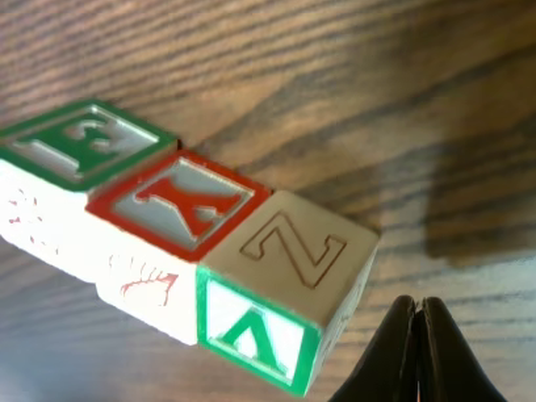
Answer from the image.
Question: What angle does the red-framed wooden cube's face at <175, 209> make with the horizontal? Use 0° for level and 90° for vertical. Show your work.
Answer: Normal (right, down, forward): x=0.07, y=-0.74, z=-0.67
Up: x=-0.56, y=0.53, z=-0.64
Result: 90 deg

